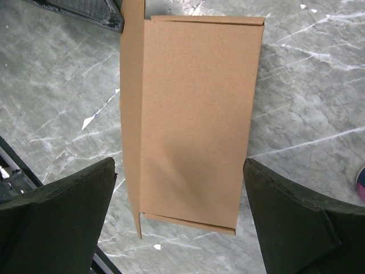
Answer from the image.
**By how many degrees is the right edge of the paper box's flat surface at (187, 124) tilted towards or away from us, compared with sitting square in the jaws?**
10° towards

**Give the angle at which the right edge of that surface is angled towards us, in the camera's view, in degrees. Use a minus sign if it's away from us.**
10

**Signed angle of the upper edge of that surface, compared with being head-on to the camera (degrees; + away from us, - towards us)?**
-11

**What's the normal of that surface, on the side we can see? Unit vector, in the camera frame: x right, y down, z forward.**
(-0.20, 0.24, -0.95)

